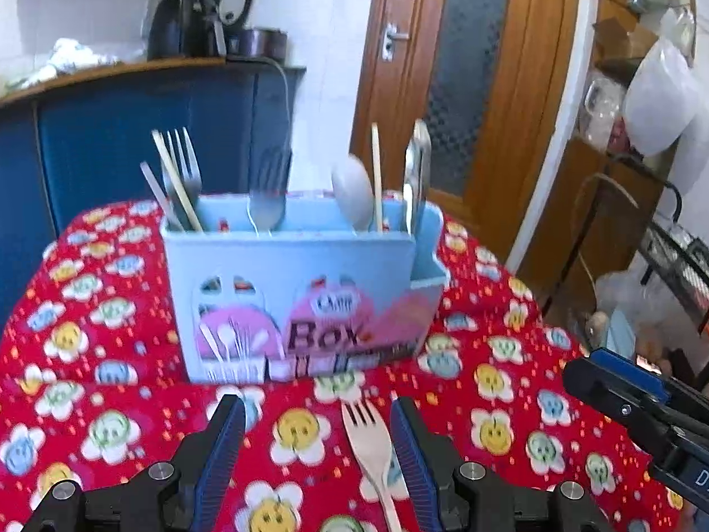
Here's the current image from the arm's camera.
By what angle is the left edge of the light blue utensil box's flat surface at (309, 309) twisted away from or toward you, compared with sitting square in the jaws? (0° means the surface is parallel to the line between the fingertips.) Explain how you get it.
Normal (right, down, forward): (0.33, 0.50, -0.80)
Line between the fingertips: (0.99, 0.01, 0.11)
Result: toward by 15°
